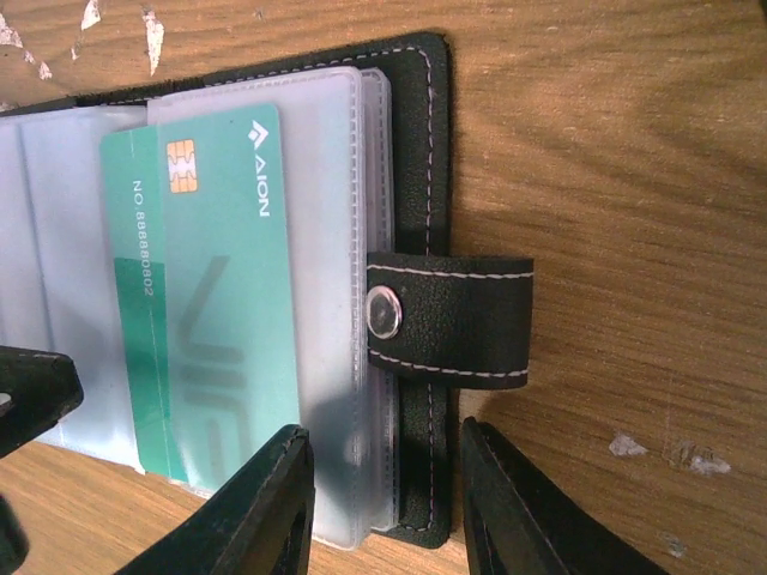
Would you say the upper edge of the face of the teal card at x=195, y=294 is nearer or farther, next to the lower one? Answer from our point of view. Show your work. Normal (right, down, forward): x=-0.45, y=0.14, z=-0.88
Result: nearer
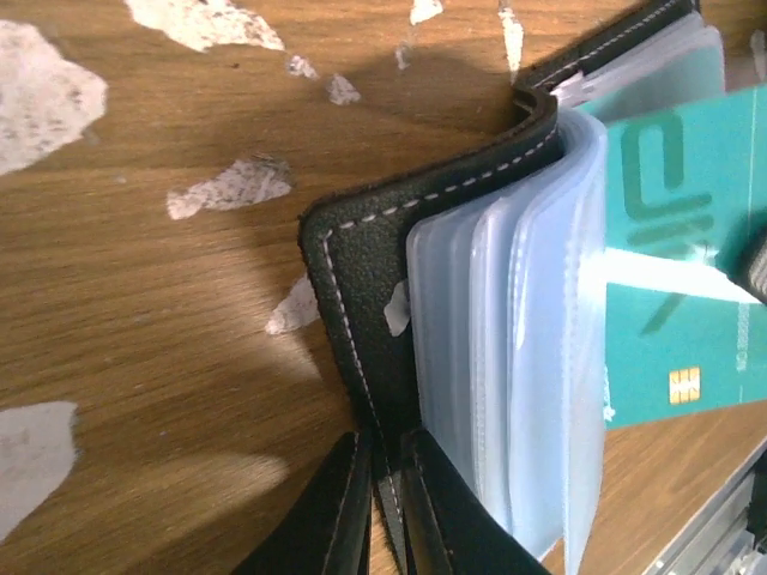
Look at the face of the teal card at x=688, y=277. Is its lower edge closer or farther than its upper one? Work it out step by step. Normal (right, down, forward): x=0.03, y=0.37, z=-0.93
Result: farther
